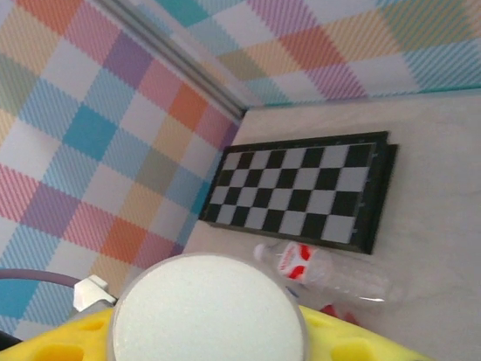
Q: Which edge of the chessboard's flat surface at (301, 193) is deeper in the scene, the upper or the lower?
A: the upper edge
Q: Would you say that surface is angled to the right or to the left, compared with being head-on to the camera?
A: to the left
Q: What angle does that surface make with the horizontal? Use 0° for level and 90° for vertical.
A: 1°
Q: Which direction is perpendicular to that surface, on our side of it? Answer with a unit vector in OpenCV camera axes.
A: (-0.63, -0.43, -0.64)
